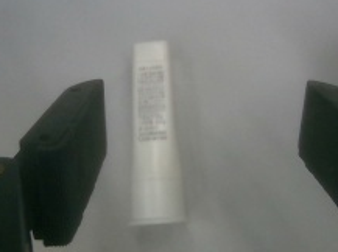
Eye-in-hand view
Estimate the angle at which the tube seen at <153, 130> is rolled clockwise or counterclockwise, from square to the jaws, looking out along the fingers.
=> 7 degrees counterclockwise
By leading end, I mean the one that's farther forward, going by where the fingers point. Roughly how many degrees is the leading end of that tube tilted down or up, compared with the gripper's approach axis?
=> 48 degrees up
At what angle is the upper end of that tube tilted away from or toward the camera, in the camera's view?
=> 17 degrees away
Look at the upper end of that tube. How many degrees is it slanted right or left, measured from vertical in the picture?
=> 4 degrees left
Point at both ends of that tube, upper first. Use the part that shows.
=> <147, 41> and <159, 224>
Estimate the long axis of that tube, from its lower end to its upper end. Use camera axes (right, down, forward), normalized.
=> [-0.08, -0.95, 0.29]
